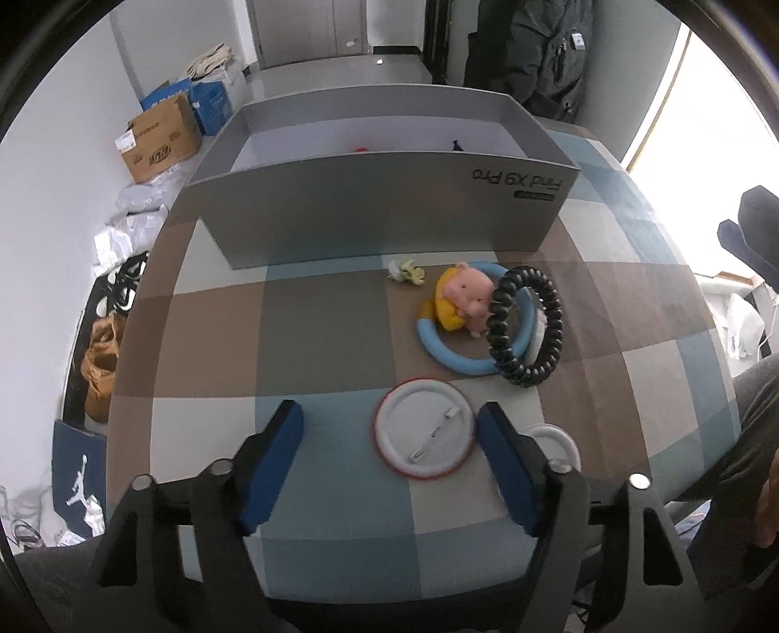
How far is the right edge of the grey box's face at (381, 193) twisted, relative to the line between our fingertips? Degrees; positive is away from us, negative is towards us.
5
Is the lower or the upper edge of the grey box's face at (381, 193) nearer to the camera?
the upper edge
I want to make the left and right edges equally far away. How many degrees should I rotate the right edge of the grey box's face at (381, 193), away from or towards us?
turn it towards us by 5°
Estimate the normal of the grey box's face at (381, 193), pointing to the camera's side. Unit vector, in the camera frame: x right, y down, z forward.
[0.08, 0.87, -0.48]
